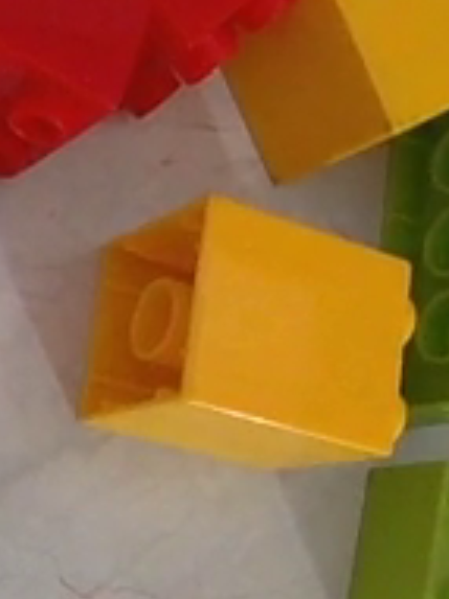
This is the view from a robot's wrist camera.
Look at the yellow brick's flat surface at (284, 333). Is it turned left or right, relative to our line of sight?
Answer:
Right.
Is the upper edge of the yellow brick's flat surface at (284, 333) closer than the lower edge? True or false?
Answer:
False.
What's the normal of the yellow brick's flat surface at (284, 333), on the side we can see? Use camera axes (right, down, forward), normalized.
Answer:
[0.56, -0.18, -0.80]
